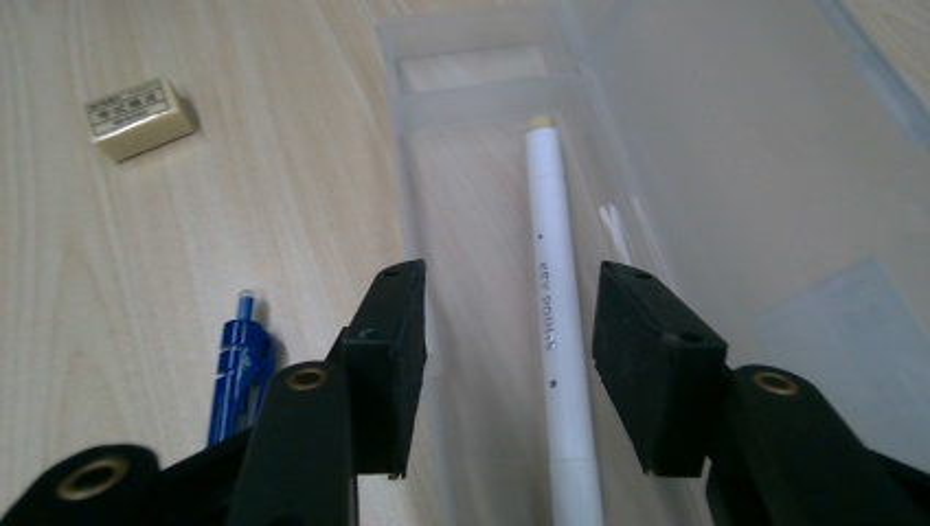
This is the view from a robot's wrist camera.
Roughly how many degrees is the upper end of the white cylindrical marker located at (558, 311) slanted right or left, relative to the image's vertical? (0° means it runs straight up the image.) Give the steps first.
Ends: upper (538, 117); lower (580, 524)
Result: Left by 6°
